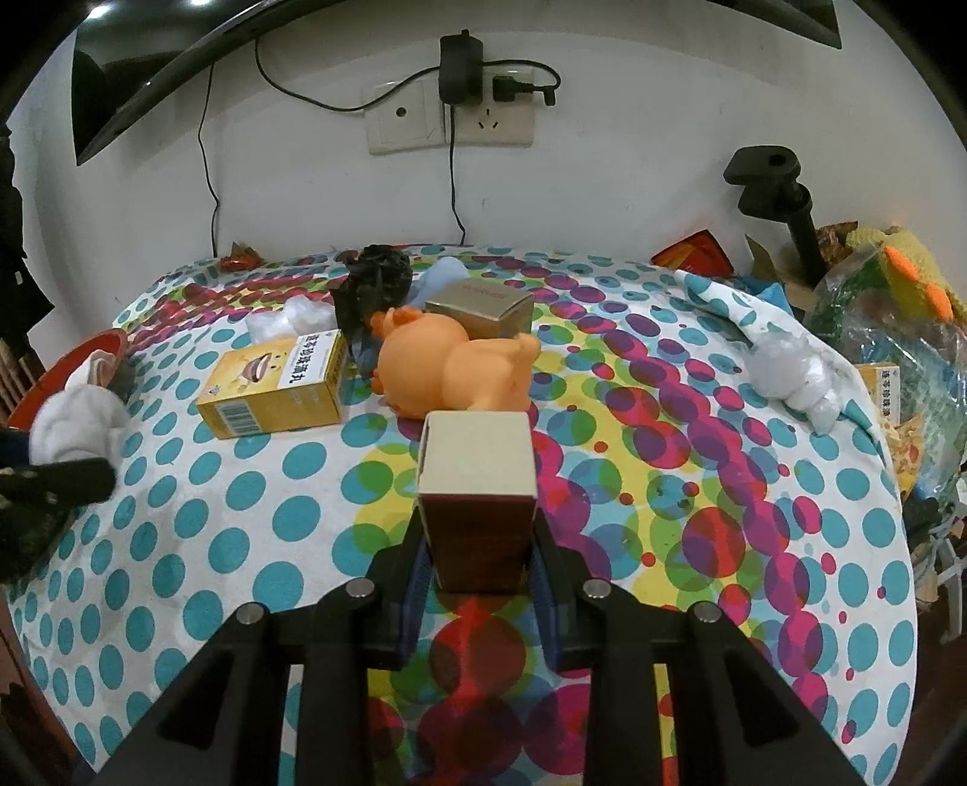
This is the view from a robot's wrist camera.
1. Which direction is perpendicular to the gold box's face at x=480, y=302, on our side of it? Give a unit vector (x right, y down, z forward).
x=0.03, y=-0.77, z=-0.64
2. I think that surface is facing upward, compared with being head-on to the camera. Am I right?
Yep.
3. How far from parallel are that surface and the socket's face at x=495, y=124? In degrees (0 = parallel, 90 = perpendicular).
85°.
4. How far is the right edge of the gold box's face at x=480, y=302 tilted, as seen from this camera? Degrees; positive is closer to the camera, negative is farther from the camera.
-3
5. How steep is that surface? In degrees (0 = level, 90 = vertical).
4°.
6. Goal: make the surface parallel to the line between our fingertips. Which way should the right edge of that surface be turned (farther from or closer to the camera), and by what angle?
Turn it 1° closer to the camera.
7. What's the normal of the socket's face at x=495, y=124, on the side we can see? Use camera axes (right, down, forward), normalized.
x=-0.13, y=0.69, z=-0.71
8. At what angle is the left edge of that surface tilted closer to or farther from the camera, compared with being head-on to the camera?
6° farther.
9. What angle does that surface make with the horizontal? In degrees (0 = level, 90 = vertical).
87°.
